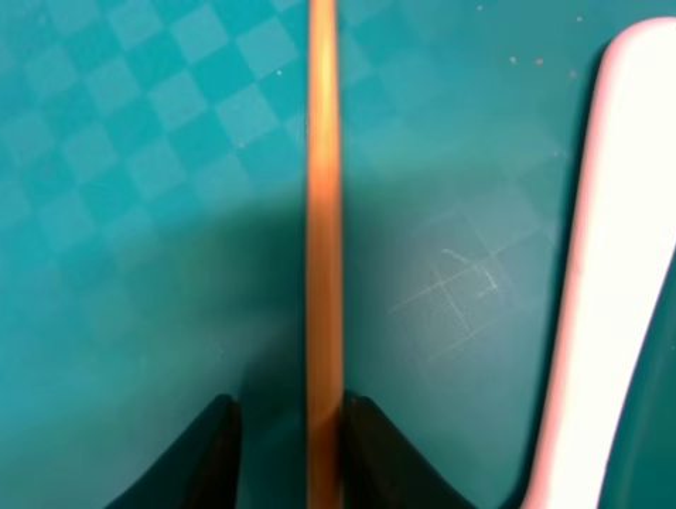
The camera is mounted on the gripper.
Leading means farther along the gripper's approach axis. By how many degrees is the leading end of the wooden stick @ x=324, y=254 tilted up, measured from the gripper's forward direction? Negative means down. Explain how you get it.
Ends: upper x=324, y=0; lower x=323, y=508
Axis, lower to upper (right, down, forward): (0.00, -0.99, 0.11)
Fingers: (-0.09, -0.42, 0.90)
Result: 59
